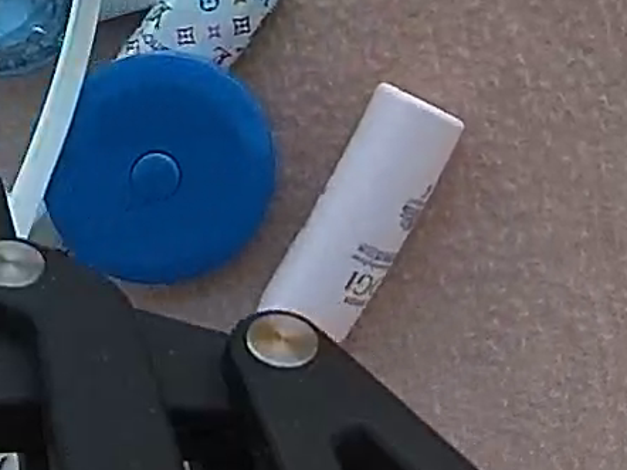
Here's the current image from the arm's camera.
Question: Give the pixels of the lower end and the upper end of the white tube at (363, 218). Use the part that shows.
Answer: (292, 331) and (426, 101)

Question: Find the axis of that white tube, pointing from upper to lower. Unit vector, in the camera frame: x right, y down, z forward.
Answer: [-0.50, 0.85, 0.16]

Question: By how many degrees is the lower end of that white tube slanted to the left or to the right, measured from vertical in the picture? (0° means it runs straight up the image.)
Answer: 30 deg to the left

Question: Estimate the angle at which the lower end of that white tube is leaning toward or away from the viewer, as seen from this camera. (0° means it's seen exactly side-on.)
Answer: 7 deg away from the viewer

